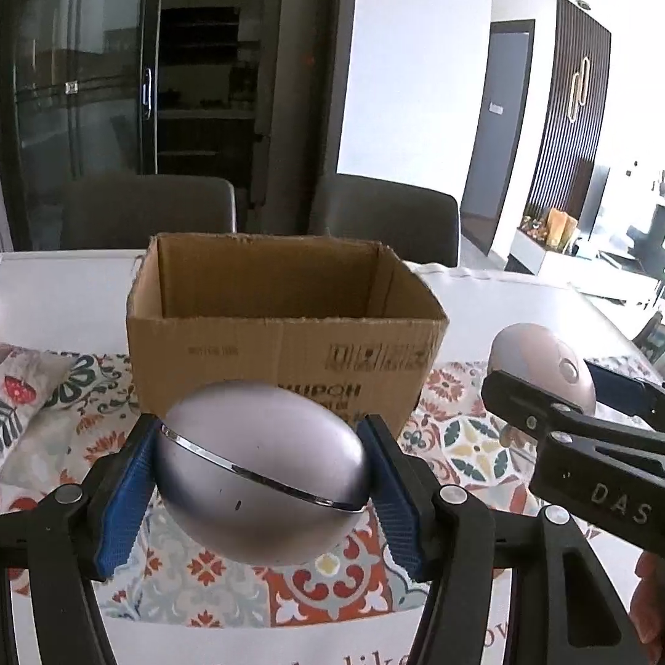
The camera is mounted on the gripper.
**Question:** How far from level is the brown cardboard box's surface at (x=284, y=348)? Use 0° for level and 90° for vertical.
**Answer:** 89 degrees.

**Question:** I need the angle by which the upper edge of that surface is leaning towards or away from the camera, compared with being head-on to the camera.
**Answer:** Towards the camera by 39 degrees.

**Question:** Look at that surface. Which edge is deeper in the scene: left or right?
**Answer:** The right edge.

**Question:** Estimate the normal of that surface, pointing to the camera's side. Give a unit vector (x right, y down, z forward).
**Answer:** x=0.22, y=0.59, z=-0.78

